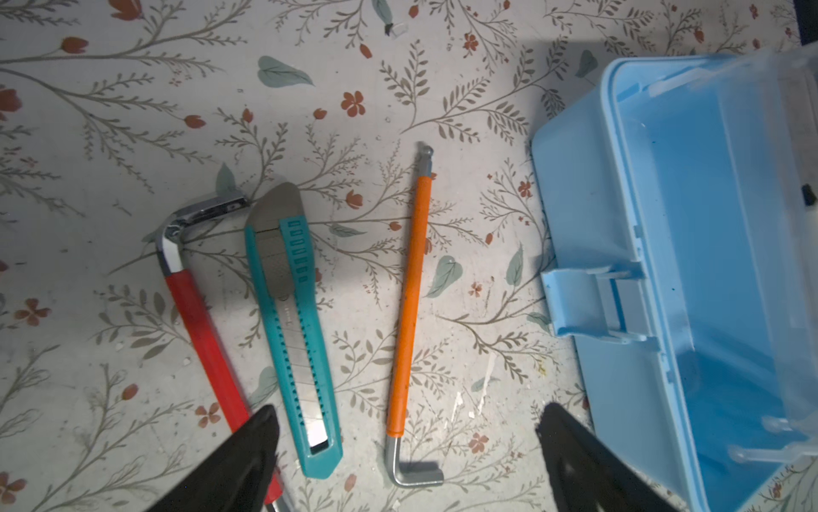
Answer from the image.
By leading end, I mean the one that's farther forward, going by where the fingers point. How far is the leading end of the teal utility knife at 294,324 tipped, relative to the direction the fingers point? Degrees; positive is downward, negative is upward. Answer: -67
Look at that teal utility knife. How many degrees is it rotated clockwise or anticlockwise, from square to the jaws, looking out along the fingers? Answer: Anticlockwise by 12 deg
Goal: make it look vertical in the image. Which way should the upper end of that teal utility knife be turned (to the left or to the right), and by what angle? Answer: Turn it to the right by 12 deg
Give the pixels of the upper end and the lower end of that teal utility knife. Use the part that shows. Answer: 264,185 and 326,477
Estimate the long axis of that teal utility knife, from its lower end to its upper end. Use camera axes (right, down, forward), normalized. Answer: [-0.19, -0.98, -0.07]
